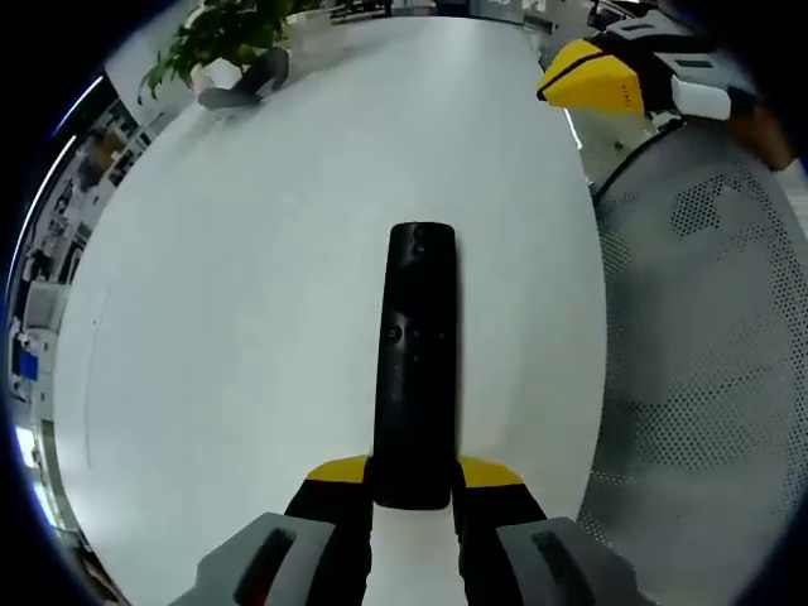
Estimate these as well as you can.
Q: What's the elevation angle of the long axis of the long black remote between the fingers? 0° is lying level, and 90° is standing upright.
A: 1°
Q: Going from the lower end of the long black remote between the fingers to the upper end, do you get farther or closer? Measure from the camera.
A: farther
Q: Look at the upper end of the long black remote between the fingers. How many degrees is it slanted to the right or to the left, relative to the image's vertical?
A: 3° right
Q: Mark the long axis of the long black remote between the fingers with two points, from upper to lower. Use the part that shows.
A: column 424, row 222 and column 411, row 509
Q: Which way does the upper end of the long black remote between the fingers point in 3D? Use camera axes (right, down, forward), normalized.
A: (0.06, -0.94, 0.33)
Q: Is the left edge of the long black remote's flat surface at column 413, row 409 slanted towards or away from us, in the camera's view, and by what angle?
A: 1° away
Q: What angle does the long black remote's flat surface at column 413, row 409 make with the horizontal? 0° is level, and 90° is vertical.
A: 2°
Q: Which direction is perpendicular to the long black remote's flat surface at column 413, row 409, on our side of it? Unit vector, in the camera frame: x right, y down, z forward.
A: (-0.06, -0.34, -0.94)
